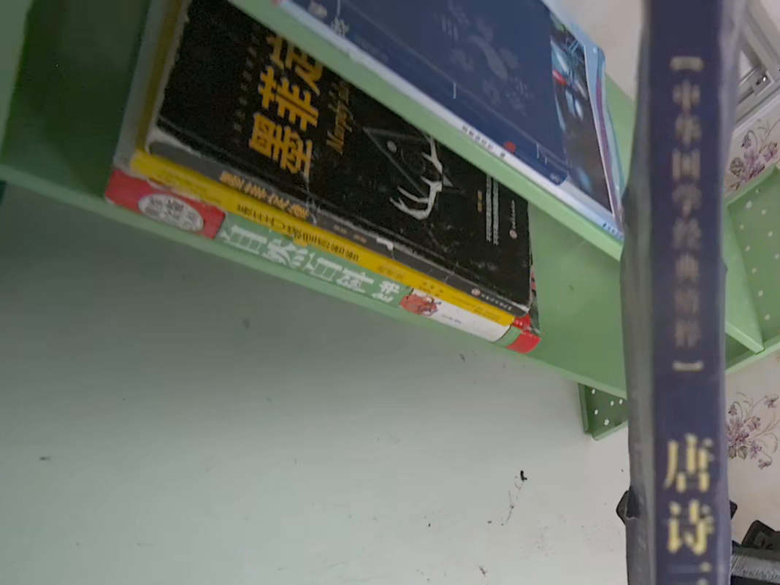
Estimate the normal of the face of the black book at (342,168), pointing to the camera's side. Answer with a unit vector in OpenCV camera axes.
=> x=0.46, y=-0.45, z=-0.77
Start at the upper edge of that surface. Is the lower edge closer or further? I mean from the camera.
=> Closer
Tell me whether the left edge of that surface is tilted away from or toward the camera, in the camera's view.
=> Toward
